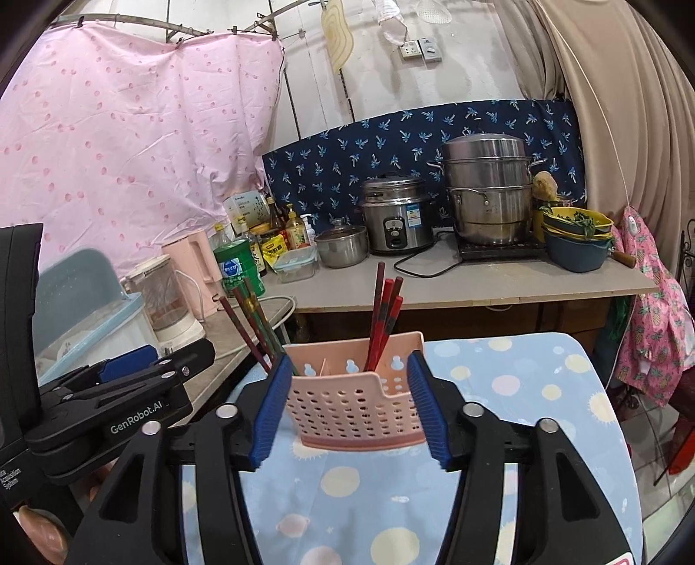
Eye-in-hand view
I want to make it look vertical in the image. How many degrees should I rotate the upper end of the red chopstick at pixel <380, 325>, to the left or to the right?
turn it 13° left
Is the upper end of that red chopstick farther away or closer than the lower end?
closer
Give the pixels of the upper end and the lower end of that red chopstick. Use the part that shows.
<390, 278> and <369, 371>
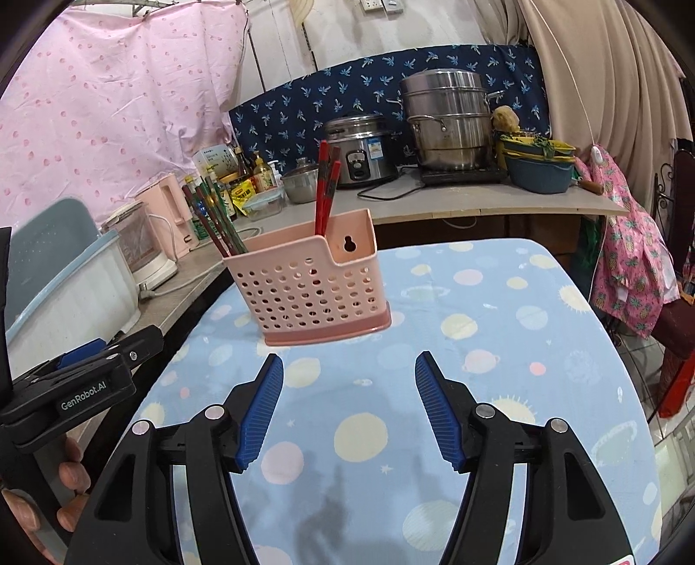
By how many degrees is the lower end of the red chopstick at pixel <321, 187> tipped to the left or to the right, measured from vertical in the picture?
5° left
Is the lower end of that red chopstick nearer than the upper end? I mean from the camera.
no
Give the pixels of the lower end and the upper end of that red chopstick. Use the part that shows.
<317, 234> and <325, 140>
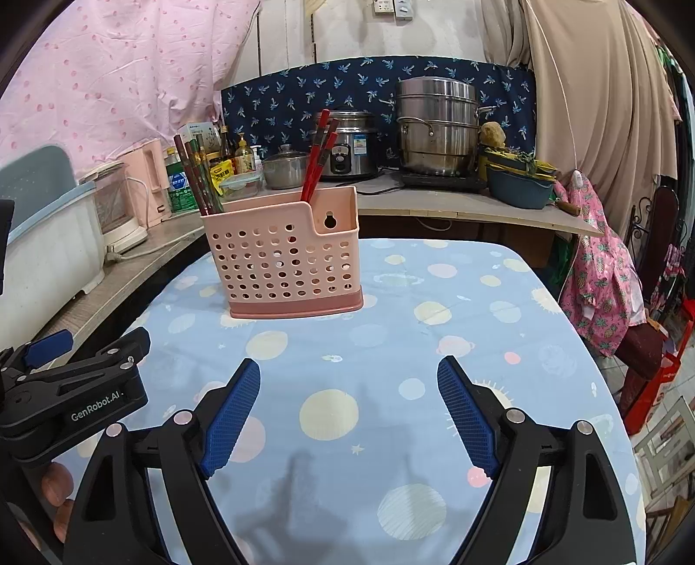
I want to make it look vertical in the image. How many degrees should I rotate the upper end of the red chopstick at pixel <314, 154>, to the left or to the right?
turn it 15° left
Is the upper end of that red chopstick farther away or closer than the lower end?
closer
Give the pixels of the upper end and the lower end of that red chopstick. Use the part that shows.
<327, 108> and <303, 200>
